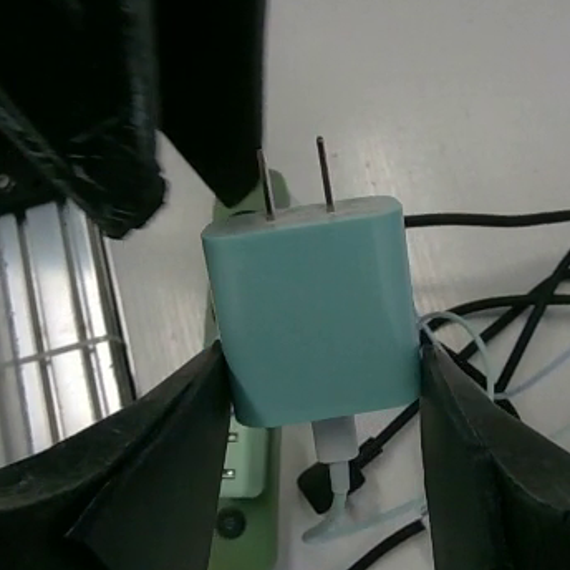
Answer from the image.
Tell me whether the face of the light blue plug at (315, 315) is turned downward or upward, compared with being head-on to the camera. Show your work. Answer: Normal (right, down, forward): [-0.03, 0.23, -0.97]
Result: down
